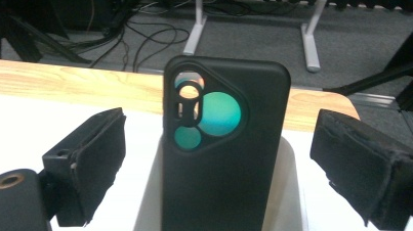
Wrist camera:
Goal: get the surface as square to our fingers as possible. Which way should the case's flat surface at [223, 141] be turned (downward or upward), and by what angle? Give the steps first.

Normal (right, down, forward): [-0.04, 0.27, -0.96]
Fingers: [-0.05, -0.34, 0.94]
Result: Turn it down by 4 degrees.

